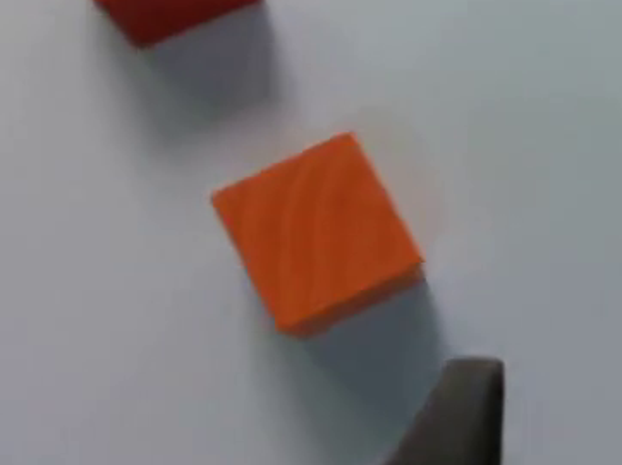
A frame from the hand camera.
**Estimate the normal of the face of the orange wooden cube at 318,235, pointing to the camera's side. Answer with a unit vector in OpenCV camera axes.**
[-0.13, -0.18, -0.97]

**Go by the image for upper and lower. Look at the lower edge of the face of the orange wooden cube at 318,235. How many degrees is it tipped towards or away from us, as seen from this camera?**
10 deg towards us

